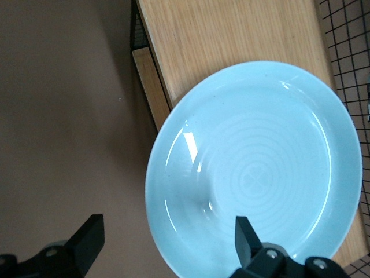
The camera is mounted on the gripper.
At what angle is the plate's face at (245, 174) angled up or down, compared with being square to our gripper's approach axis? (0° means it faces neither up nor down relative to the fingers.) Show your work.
Normal (right, down, forward): x=0.25, y=0.07, z=-0.97
Fingers: x=0.00, y=-0.11, z=0.99
Result: Up by 2°
